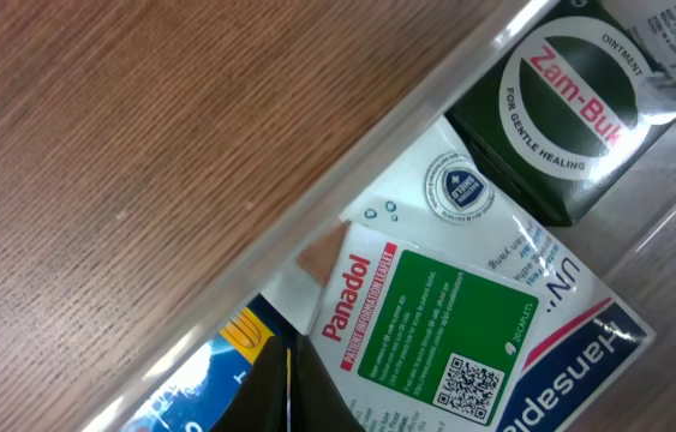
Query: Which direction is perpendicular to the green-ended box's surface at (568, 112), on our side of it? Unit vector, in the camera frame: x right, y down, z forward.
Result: (0.14, 0.05, -0.99)
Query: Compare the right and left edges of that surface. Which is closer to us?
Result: Left.
